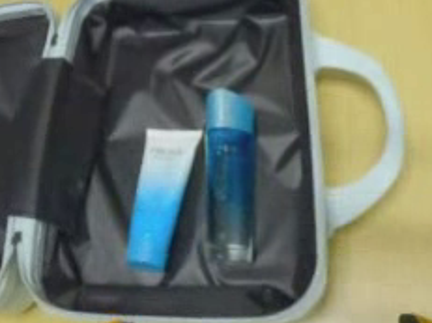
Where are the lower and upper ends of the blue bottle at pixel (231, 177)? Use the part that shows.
(231, 264) and (231, 90)
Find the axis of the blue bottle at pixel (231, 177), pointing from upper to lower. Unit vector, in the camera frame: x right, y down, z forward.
(-0.01, 0.97, -0.22)
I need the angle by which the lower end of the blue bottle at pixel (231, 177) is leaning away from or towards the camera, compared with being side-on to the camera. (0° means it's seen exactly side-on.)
Towards by 11°.
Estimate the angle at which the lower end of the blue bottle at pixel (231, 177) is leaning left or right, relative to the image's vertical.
0°.
